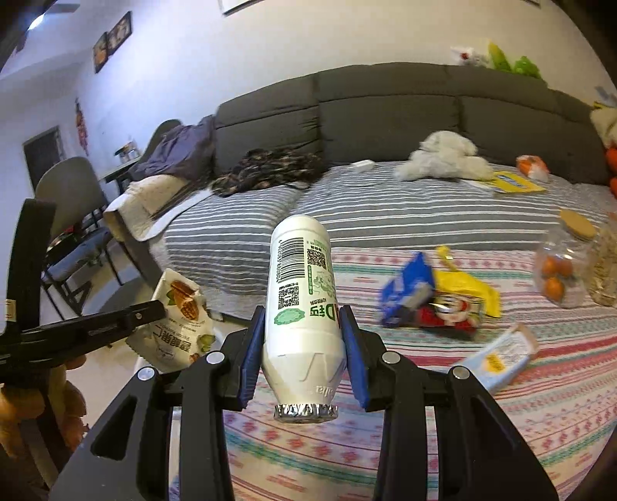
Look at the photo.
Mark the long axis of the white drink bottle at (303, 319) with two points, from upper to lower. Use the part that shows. (298, 214) and (308, 423)
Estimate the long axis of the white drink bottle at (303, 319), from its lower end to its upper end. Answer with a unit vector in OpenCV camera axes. x=-0.06, y=-0.73, z=0.68
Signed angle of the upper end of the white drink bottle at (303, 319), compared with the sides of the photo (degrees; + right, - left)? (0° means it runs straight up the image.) -3
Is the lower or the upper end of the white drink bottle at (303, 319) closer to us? The lower end.
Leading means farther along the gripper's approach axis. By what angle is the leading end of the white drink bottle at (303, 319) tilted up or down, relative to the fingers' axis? 33 degrees up.
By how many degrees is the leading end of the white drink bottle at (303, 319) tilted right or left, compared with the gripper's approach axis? 3 degrees left.
